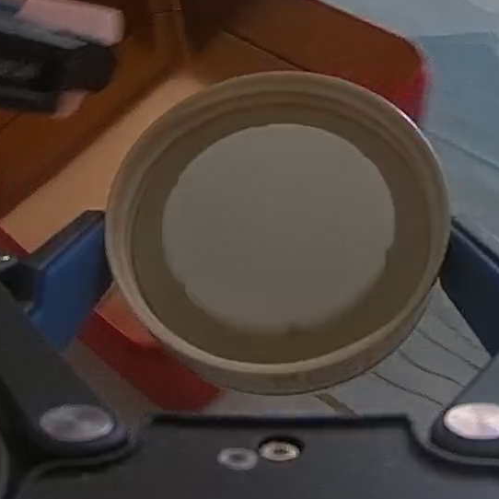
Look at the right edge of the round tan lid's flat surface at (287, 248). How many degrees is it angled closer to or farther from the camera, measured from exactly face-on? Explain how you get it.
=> Normal (right, down, forward): [-0.15, -0.28, -0.95]
Result: Closer to the camera by 6 deg.
